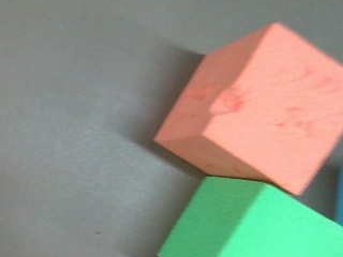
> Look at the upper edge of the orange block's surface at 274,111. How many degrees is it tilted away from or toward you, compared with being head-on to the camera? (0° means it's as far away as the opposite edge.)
Away from me by 5 degrees
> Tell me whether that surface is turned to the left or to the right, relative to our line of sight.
To the right
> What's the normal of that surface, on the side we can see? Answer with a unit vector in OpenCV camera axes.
(0.36, -0.06, -0.93)
